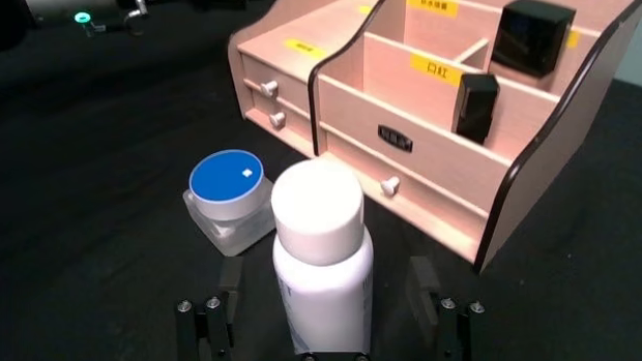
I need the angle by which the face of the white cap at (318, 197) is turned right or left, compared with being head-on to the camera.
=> left by 7°
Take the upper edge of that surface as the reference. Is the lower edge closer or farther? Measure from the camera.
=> closer
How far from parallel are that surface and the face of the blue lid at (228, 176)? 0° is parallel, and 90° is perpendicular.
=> 10°
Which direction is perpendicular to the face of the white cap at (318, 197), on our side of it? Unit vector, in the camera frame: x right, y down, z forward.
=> (-0.10, -0.56, -0.82)
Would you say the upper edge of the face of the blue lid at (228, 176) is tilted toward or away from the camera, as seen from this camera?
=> away from the camera
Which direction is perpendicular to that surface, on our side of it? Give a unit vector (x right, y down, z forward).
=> (-0.05, -0.69, -0.72)
